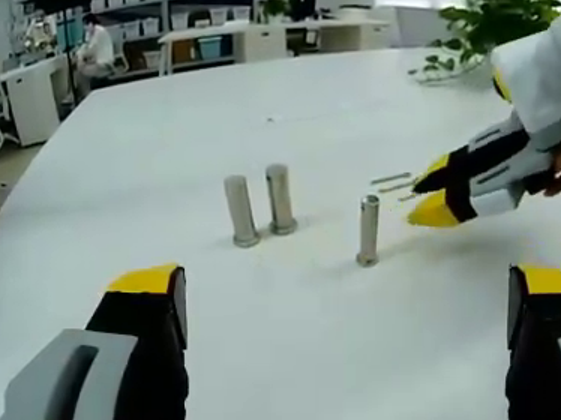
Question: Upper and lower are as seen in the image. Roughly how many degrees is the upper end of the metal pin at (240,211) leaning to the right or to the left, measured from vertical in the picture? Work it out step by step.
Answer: Ends: upper (233,175); lower (248,246)
Result: 12° to the left.

